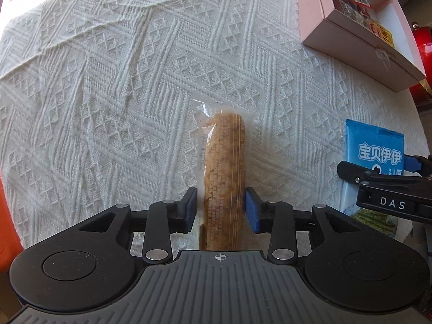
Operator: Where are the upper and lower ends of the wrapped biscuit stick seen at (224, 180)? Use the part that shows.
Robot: (226, 110) and (222, 250)
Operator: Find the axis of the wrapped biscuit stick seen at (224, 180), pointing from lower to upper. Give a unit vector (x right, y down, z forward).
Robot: (0.03, -0.99, 0.10)
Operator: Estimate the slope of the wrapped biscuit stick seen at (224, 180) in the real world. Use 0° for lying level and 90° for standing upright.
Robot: 1°
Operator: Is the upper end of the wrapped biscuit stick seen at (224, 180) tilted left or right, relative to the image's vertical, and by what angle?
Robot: Right by 2°
